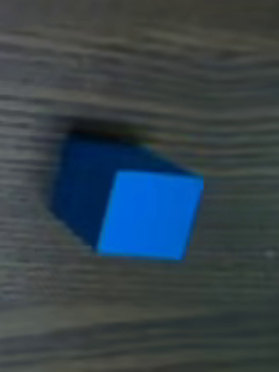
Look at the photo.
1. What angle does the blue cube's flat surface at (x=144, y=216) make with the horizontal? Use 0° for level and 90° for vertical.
3 degrees
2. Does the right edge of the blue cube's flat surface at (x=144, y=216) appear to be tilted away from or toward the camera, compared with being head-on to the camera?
away
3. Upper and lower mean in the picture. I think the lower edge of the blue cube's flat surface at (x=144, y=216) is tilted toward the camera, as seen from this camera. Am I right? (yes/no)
no
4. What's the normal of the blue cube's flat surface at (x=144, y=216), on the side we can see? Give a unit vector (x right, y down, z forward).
[0.53, 0.35, -0.78]
